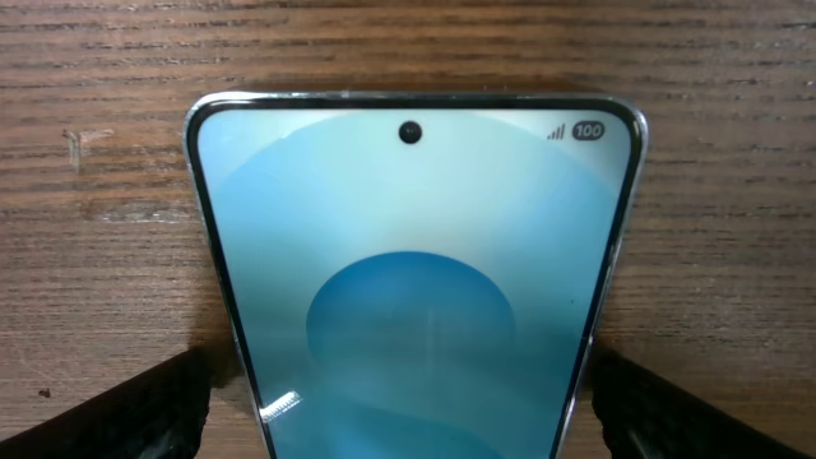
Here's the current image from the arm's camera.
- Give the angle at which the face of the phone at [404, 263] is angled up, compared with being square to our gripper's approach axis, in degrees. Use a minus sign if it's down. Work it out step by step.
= Normal (right, down, forward): [-0.02, 0.48, -0.88]
Fingers: [0.00, -0.44, 0.90]
Result: -3
